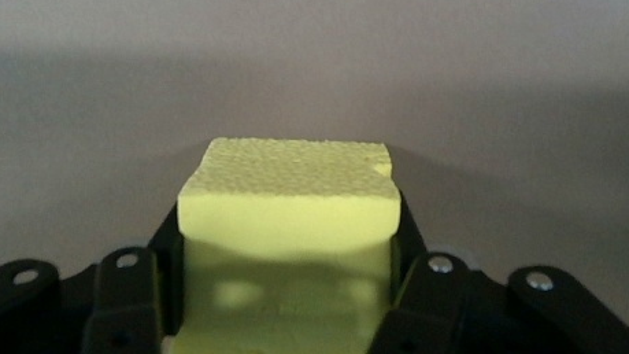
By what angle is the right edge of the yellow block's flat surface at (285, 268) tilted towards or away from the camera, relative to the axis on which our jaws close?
4 degrees away from the camera.
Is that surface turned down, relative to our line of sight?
Yes.
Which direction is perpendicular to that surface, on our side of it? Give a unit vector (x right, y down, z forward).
[0.04, 0.30, -0.95]
